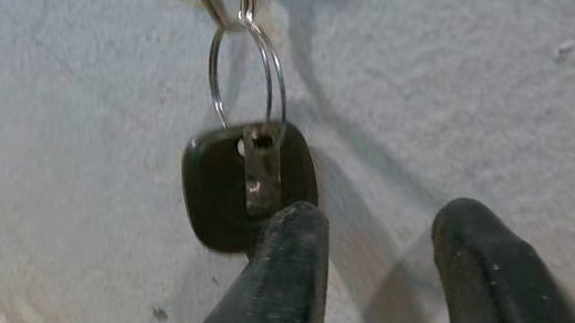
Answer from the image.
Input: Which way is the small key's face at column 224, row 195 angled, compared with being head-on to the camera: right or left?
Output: Left
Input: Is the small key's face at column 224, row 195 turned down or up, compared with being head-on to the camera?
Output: Down
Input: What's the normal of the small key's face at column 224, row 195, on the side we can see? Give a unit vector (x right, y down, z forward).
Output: [-0.11, 0.22, -0.97]
